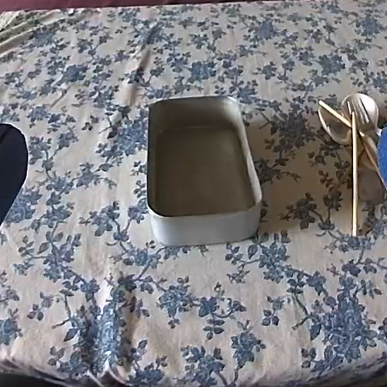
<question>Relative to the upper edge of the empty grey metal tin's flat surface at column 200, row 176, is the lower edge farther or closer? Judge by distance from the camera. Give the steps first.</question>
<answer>Normal (right, down, forward): x=-0.04, y=-0.64, z=-0.76
Result: closer</answer>
